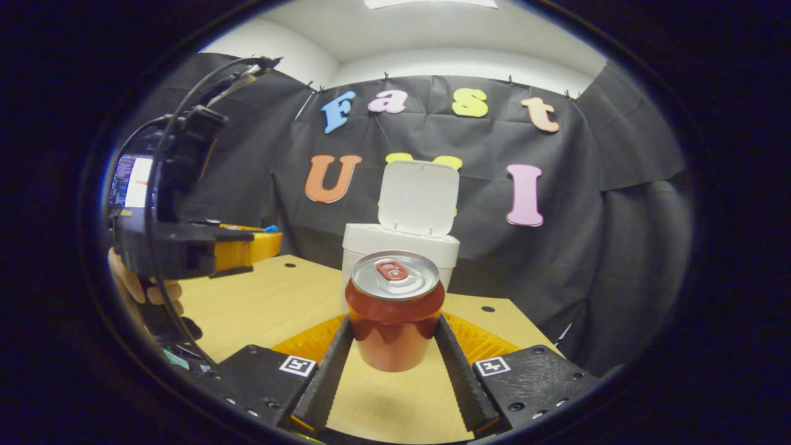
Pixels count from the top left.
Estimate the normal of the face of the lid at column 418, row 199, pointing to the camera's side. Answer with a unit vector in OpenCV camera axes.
x=-0.23, y=0.05, z=-0.97

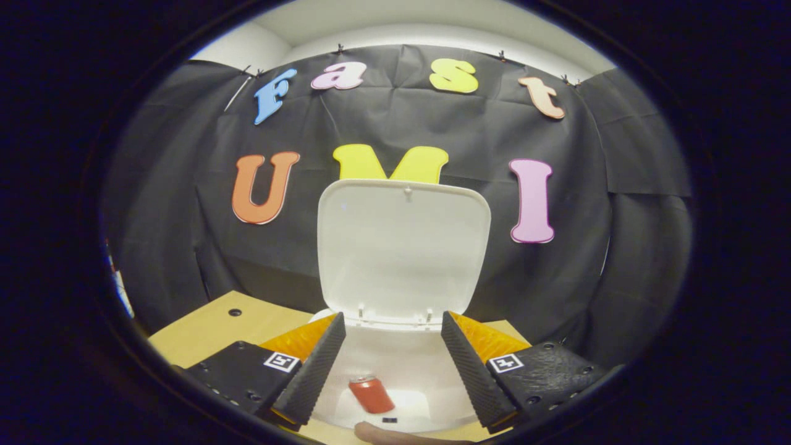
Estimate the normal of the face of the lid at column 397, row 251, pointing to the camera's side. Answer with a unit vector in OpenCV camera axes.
x=-0.01, y=0.16, z=-0.99

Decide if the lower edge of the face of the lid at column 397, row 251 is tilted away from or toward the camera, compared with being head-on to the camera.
Away.

